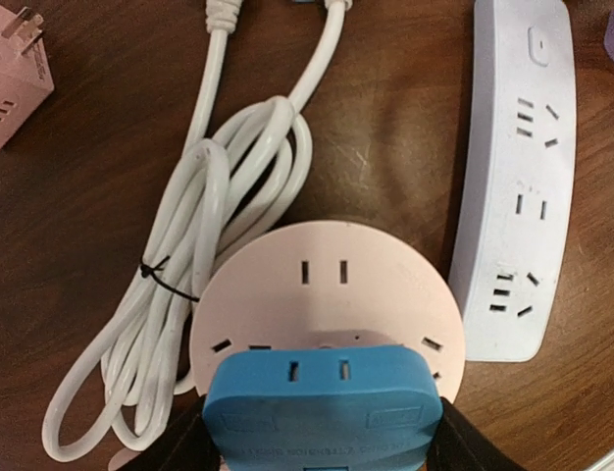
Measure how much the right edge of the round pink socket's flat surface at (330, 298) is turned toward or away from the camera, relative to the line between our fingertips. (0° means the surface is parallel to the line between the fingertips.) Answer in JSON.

{"direction": "toward", "degrees": 2}

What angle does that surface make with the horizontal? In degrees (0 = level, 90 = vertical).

6 degrees.

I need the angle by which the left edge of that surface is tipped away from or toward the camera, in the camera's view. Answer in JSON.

{"direction": "away", "degrees": 1}

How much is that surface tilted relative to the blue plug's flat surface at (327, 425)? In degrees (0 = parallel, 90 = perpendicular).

18 degrees.

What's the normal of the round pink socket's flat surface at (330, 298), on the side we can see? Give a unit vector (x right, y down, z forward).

x=-0.08, y=-0.01, z=-1.00

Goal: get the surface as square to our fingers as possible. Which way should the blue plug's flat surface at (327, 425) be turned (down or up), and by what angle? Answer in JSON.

{"turn": "down", "degrees": 5}

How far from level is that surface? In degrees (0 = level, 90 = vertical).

12 degrees.

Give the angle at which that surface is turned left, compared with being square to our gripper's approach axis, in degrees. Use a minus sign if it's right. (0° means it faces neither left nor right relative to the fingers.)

-2

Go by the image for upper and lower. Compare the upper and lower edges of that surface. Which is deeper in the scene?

The lower edge.

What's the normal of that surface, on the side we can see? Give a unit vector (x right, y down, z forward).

x=-0.02, y=0.30, z=-0.95

